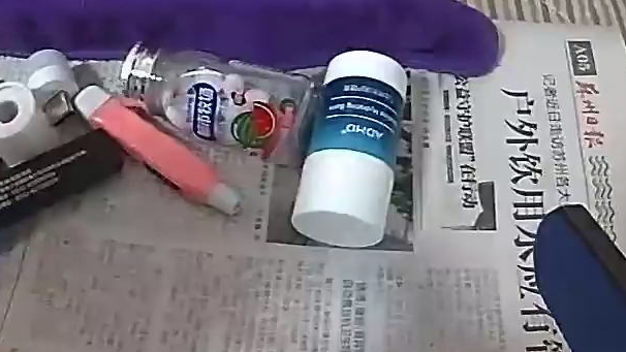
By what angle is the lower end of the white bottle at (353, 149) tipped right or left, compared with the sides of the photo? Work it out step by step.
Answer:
Ends: lower (334, 245); upper (370, 51)
Result: left by 10 degrees
